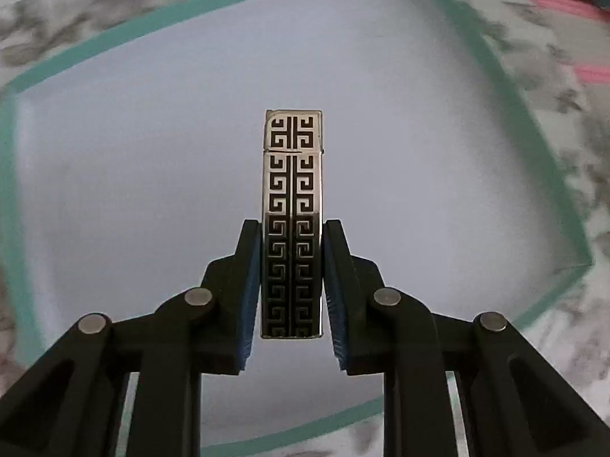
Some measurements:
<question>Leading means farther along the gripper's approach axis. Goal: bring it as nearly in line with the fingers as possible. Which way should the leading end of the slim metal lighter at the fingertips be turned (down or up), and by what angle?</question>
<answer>Turn it 58 degrees down</answer>
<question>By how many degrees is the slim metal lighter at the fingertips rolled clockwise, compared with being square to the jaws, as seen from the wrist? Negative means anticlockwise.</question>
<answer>1</answer>
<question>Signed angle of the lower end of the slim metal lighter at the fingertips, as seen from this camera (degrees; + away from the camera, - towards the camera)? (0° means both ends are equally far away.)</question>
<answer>-3</answer>
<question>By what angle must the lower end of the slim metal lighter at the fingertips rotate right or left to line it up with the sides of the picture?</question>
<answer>Turn it 1 degree right</answer>
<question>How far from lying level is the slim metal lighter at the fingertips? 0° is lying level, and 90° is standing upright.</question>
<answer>5 degrees</answer>
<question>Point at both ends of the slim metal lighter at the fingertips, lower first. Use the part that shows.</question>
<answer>[288, 340] and [293, 109]</answer>
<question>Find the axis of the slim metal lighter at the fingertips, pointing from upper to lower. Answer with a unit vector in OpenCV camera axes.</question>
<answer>(-0.01, 1.00, -0.04)</answer>
